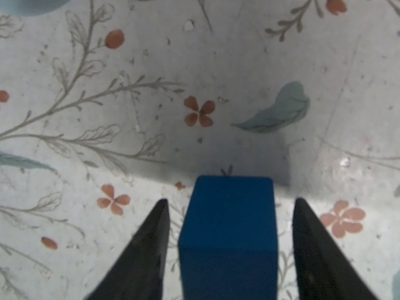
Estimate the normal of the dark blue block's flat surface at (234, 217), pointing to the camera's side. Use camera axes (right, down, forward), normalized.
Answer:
(-0.09, -0.83, -0.56)
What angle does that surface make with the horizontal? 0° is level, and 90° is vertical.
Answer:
88 degrees
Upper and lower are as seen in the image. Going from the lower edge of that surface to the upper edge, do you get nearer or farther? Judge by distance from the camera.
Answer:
farther
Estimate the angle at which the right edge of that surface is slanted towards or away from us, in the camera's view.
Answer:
towards us by 3 degrees
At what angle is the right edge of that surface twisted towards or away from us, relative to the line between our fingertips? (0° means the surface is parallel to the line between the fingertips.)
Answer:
towards us by 3 degrees
